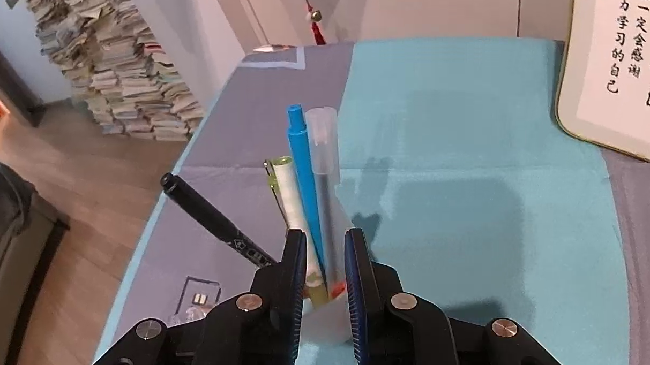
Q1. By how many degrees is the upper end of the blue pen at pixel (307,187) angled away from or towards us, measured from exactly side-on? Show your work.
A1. Ends: upper (292,105); lower (322,268)
Axis, lower to upper (right, down, forward): [-0.14, -0.87, -0.47]
Result: towards by 30 degrees

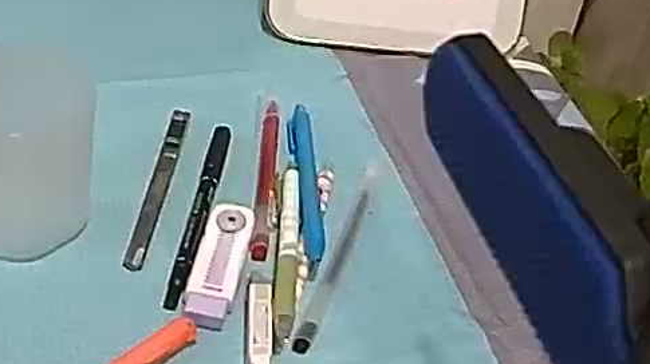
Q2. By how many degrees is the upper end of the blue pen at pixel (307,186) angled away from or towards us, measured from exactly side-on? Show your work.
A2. Ends: upper (297,105); lower (316,268)
Axis, lower to upper (right, down, forward): [-0.11, -0.66, 0.74]
Result: away by 48 degrees

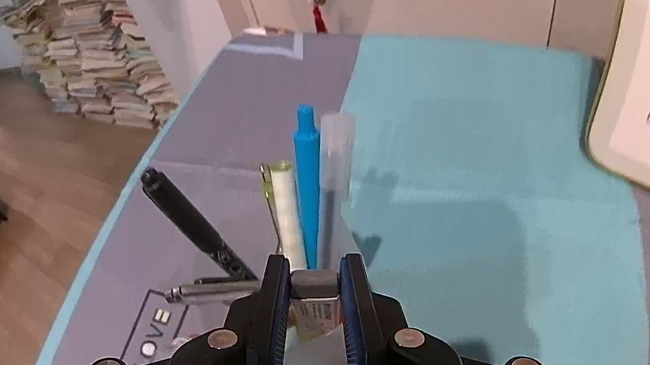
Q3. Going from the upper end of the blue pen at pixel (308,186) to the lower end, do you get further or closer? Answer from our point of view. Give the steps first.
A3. Ends: lower (310,268); upper (306,105)
Axis, upper to lower (right, down, forward): [0.01, 0.90, 0.43]
Result: further

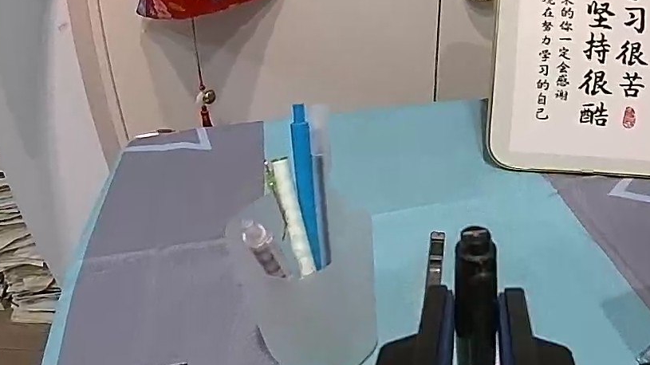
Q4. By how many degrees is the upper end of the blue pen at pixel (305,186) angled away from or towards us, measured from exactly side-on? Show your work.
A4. Ends: upper (297,104); lower (317,268)
Axis, lower to upper (right, down, forward): [-0.12, -0.98, -0.14]
Result: towards by 9 degrees

